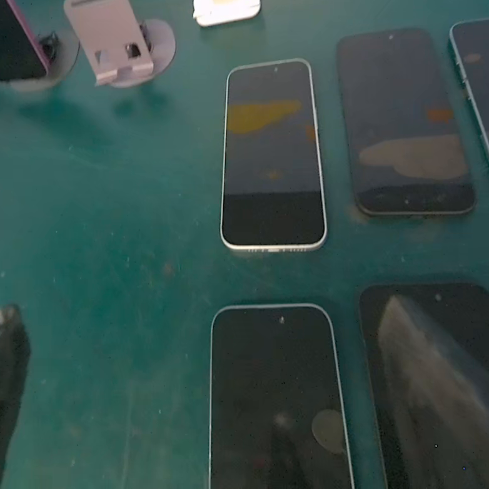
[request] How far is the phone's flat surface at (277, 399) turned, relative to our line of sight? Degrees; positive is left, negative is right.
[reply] 8
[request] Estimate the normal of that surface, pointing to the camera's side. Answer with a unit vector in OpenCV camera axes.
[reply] (-0.19, -0.31, -0.93)
